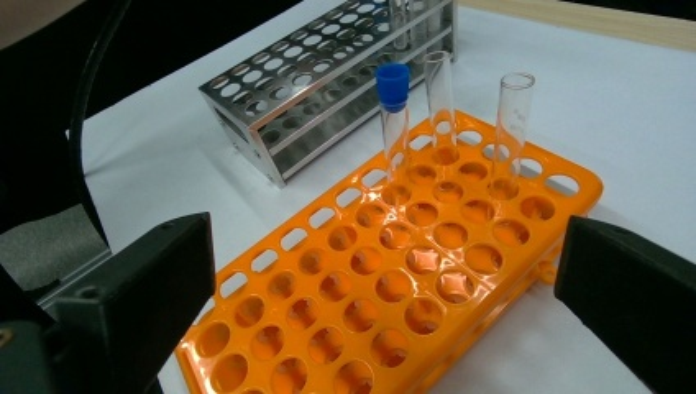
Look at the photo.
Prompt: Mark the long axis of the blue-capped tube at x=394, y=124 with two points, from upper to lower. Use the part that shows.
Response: x=392, y=63 and x=396, y=181

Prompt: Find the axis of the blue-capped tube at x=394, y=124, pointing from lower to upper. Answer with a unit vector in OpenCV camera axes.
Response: [-0.13, -0.57, -0.81]

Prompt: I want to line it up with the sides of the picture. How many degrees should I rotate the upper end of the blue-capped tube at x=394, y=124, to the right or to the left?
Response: turn it to the right by 2 degrees

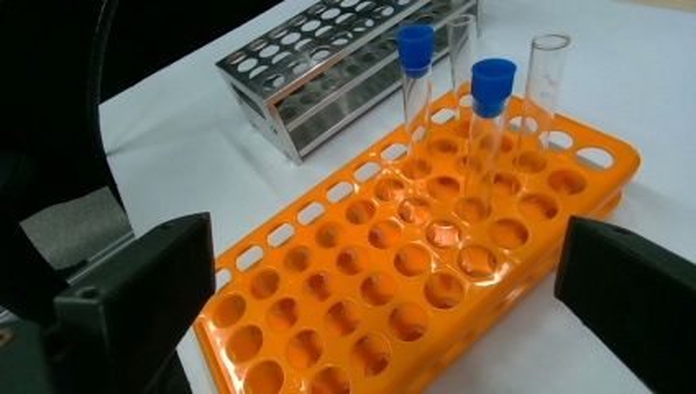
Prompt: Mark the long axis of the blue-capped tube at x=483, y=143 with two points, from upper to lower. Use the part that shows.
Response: x=495, y=59 and x=473, y=221

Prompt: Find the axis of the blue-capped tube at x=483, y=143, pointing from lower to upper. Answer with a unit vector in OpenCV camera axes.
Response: [-0.17, -0.65, -0.74]

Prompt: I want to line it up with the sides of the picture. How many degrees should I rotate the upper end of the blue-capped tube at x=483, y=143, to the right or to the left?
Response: turn it to the left by 8 degrees

